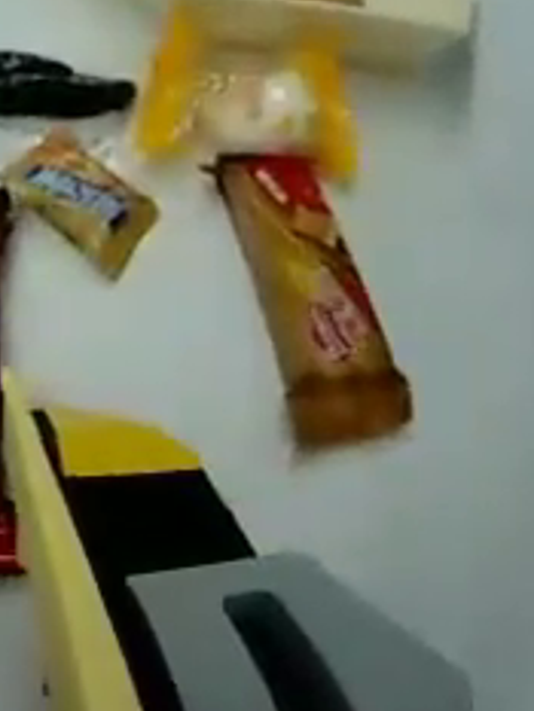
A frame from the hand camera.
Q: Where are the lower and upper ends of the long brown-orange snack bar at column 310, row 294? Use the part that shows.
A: column 362, row 449 and column 244, row 142
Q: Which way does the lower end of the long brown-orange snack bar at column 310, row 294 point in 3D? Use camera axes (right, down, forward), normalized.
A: x=0.33, y=0.91, z=-0.25
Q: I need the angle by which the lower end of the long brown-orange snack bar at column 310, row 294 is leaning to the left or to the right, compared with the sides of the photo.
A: to the right by 21°
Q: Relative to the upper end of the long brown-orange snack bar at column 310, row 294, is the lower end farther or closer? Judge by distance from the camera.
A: closer
